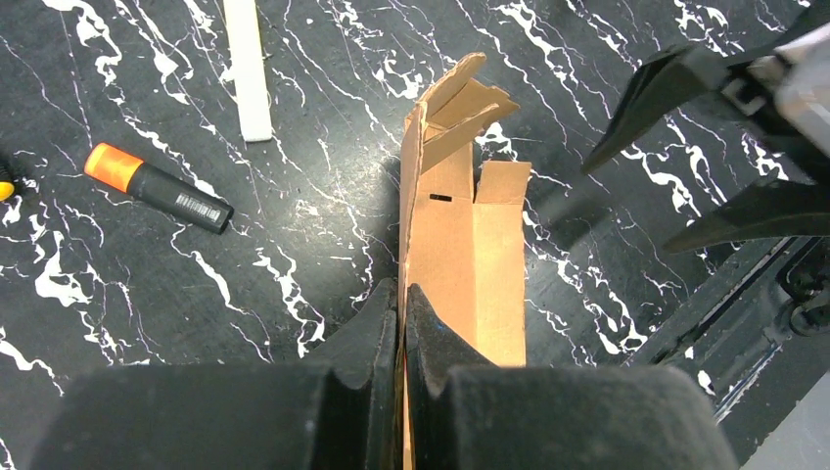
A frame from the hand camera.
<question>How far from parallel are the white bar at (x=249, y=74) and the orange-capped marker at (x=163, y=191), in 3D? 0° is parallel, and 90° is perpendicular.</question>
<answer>56°</answer>
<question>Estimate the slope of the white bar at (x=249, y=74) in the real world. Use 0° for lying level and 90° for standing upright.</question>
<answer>3°</answer>
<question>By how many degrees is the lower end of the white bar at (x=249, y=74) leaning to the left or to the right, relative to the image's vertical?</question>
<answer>7° to the right</answer>
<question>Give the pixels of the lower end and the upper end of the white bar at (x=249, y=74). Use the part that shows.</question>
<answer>(x=257, y=141) and (x=239, y=0)</answer>
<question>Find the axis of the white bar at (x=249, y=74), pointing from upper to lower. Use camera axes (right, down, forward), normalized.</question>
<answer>[0.13, 0.99, 0.01]</answer>
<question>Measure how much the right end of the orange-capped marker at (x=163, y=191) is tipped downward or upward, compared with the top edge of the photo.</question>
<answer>26° downward</answer>
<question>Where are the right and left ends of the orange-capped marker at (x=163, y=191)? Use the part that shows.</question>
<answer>(x=228, y=222) and (x=88, y=155)</answer>
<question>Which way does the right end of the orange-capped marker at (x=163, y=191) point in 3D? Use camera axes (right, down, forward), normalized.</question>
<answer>[0.88, 0.45, 0.17]</answer>
